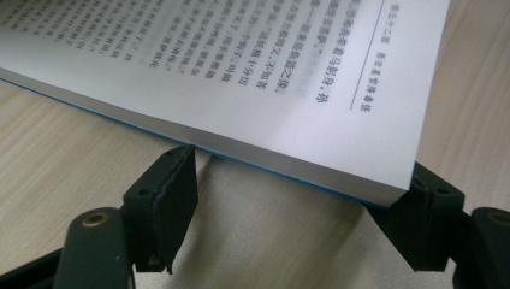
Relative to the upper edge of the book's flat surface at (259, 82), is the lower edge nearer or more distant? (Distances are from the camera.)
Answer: Nearer.
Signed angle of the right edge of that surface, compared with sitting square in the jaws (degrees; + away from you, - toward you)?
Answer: -8
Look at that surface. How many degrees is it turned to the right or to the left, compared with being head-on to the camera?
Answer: 8° to the left.
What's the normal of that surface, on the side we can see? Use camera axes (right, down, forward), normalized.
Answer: [-0.14, -0.36, -0.92]
